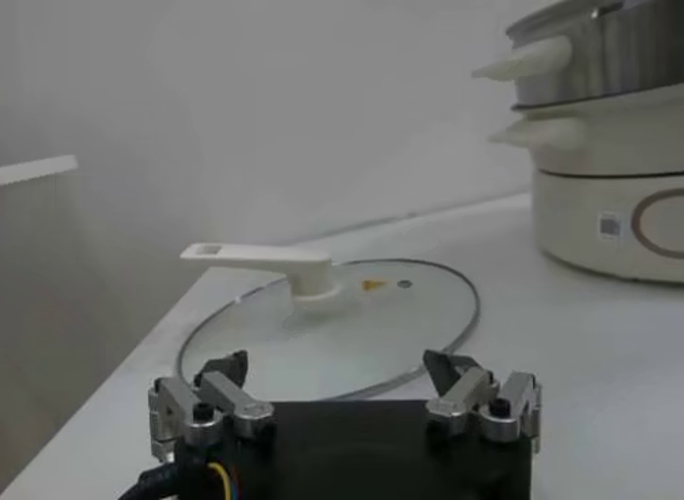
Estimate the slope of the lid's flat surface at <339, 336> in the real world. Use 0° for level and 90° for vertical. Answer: 1°
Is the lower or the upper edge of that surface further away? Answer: the upper edge
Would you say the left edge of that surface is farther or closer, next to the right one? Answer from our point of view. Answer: farther
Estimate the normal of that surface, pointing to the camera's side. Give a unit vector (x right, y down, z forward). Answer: [-0.23, -0.93, -0.29]
